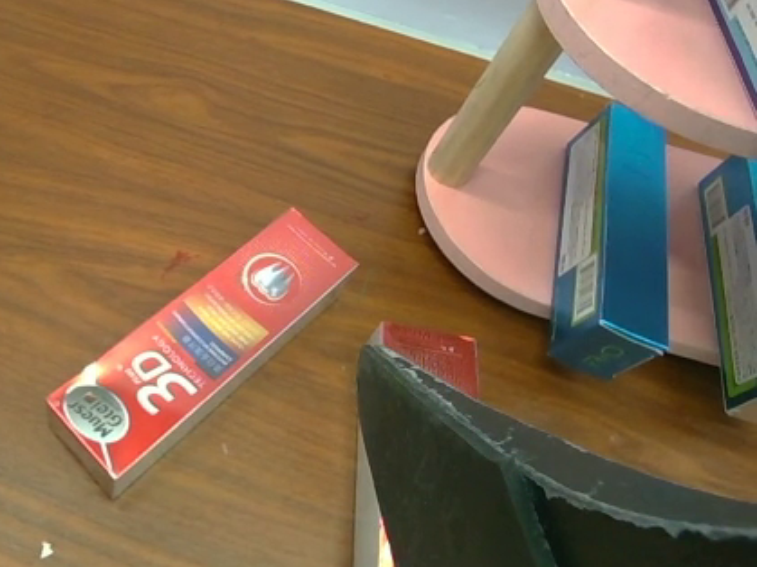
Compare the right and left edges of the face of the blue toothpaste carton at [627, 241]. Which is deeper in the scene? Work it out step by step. Normal (right, down, forward): x=0.32, y=-0.49, z=-0.81
Result: right
